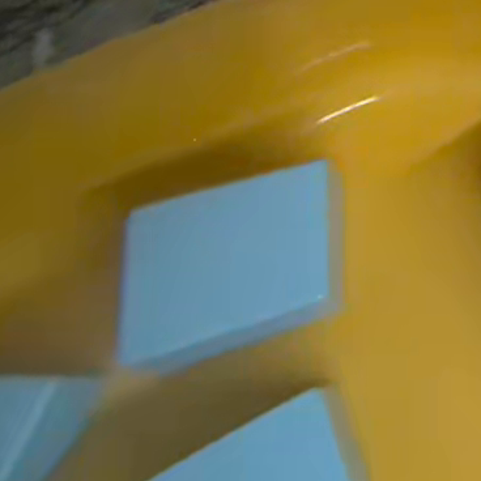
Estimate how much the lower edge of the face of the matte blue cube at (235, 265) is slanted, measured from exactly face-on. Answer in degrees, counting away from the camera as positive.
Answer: -5
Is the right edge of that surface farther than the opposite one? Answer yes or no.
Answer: No
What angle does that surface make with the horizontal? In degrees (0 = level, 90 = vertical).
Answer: 1 degree
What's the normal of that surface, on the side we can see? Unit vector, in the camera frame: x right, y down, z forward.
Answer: [-0.16, -0.09, -0.98]
